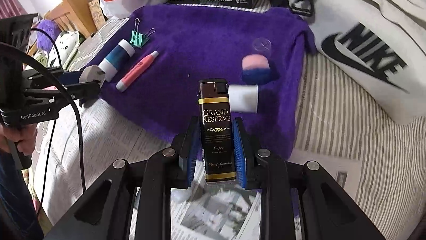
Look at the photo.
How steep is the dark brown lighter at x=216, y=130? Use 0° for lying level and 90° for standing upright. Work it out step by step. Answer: Ends: upper x=212, y=78; lower x=221, y=182
Axis, lower to upper (right, down, forward): [-0.08, -0.99, 0.12]
Up: [-0.18, -0.34, -0.92]
Result: 14 degrees.
